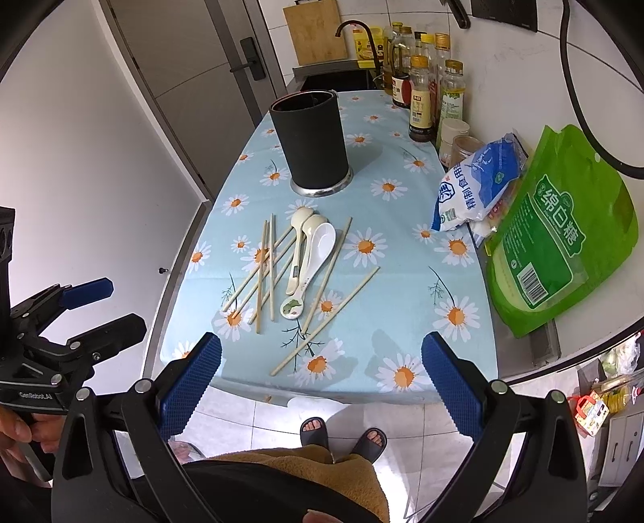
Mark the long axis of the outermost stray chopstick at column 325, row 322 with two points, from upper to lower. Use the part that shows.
column 378, row 266 and column 270, row 375
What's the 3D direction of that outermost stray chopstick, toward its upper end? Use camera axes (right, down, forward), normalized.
x=0.69, y=-0.65, z=0.32
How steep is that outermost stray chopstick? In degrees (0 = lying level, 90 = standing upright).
2 deg.
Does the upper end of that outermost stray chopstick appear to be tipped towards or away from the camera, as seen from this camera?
Away.
